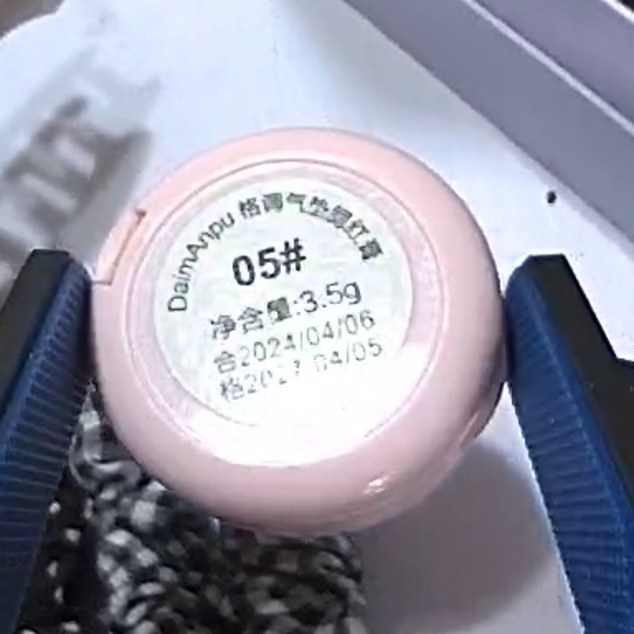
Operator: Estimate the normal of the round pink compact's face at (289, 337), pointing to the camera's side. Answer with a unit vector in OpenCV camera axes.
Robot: (-0.17, -0.27, -0.95)
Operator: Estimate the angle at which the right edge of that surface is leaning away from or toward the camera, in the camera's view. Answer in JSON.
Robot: {"direction": "toward", "degrees": 11}
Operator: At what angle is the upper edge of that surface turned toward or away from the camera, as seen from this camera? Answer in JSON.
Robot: {"direction": "away", "degrees": 15}
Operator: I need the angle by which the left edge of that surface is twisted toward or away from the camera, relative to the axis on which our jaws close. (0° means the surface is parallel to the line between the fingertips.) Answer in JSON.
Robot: {"direction": "away", "degrees": 11}
